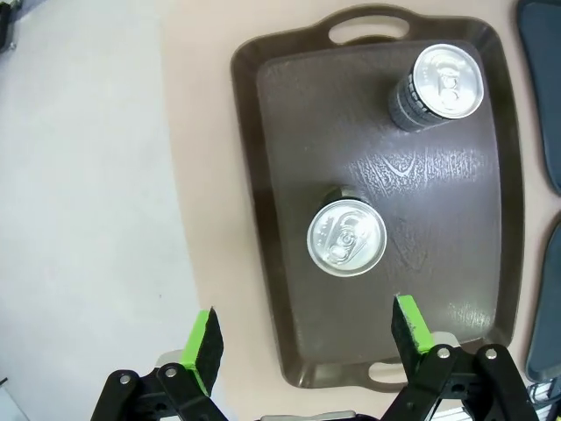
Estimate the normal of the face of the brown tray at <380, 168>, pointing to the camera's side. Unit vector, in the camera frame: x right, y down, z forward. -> [-0.15, 0.18, -0.97]
